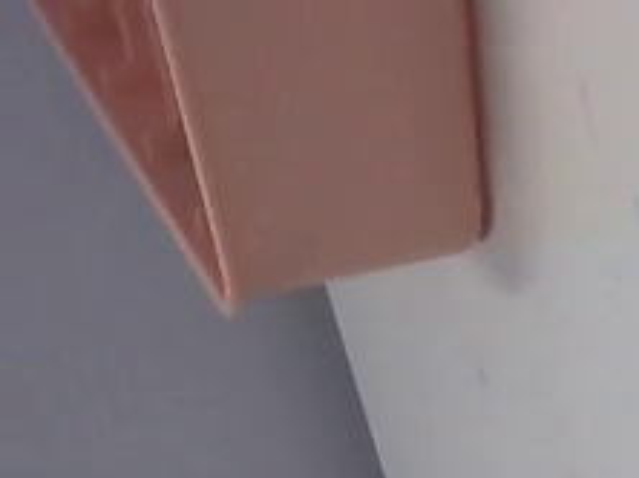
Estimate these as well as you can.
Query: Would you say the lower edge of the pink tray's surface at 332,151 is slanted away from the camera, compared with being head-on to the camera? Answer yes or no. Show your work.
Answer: Normal (right, down, forward): (0.39, 0.41, -0.83)
Result: yes
